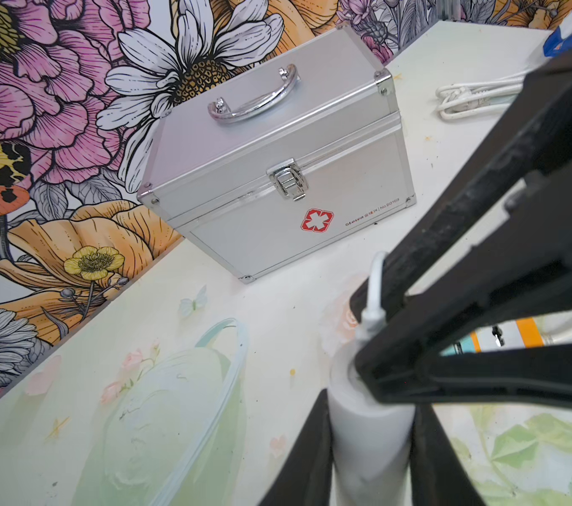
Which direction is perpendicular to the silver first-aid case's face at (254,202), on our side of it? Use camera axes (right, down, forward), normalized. x=0.12, y=0.74, z=-0.66
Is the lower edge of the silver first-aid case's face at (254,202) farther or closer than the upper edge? Farther
